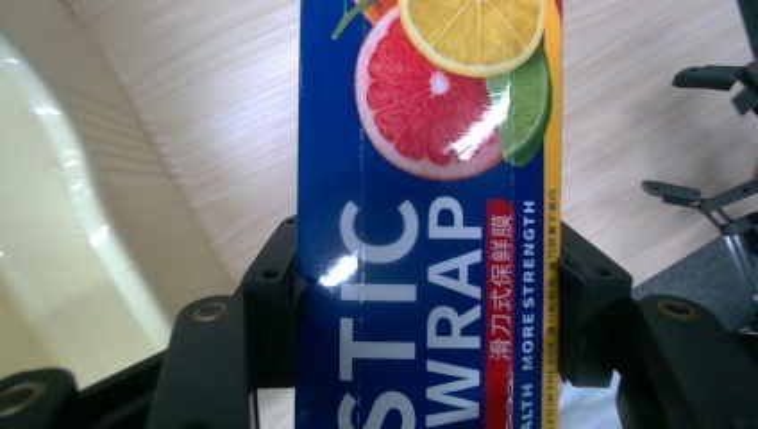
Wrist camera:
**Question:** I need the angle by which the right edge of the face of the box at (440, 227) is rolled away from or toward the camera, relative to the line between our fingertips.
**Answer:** 0 degrees

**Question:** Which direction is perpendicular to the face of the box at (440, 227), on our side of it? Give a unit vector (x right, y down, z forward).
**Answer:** x=0.01, y=-0.01, z=-1.00

